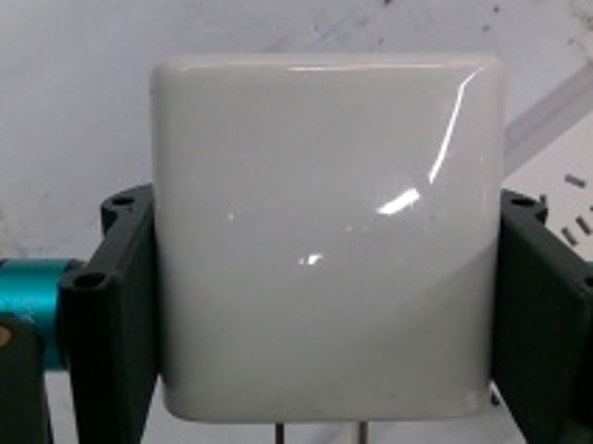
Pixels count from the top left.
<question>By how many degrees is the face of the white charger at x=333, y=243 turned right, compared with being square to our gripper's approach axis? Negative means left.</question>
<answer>0</answer>
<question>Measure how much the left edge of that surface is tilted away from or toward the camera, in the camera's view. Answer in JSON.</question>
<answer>{"direction": "toward", "degrees": 6}</answer>
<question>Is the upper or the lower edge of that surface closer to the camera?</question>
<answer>upper</answer>
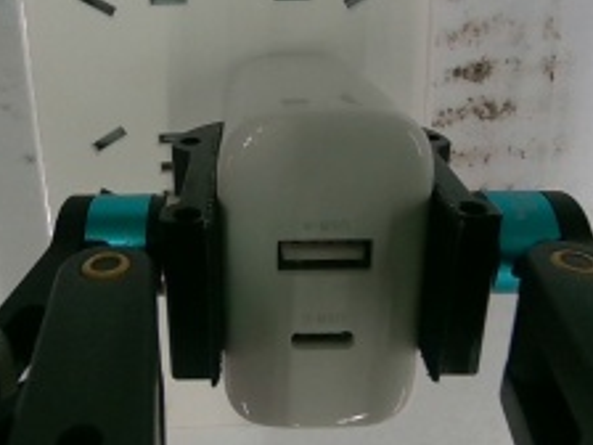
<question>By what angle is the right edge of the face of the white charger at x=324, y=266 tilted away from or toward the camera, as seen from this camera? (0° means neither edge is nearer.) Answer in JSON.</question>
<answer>{"direction": "away", "degrees": 10}</answer>
